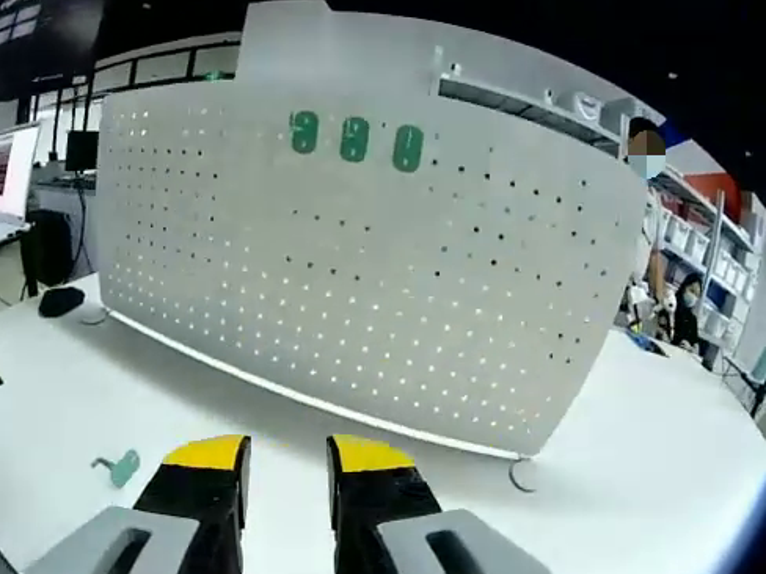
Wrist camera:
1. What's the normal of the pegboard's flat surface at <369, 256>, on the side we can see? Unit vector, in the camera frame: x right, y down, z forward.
(-0.14, 0.30, -0.94)
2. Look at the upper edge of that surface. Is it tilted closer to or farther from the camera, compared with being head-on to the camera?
closer
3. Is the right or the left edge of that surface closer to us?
right
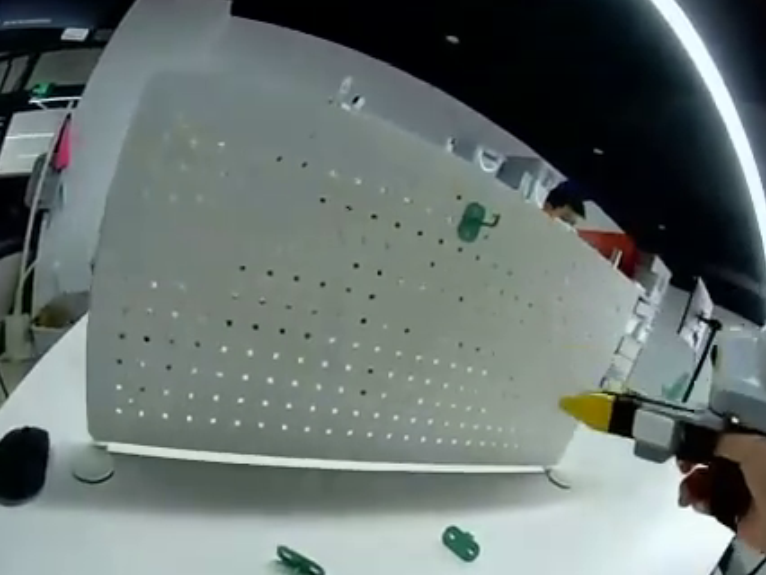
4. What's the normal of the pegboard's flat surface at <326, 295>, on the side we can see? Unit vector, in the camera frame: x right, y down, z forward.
(0.37, 0.21, -0.91)
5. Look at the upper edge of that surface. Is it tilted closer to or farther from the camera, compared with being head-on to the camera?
closer
